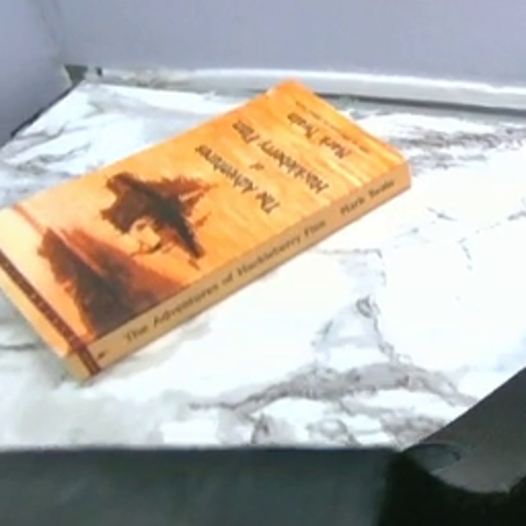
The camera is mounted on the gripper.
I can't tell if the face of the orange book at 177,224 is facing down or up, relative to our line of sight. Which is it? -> Up.
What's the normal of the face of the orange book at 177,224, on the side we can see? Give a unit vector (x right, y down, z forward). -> [-0.25, -0.69, -0.68]
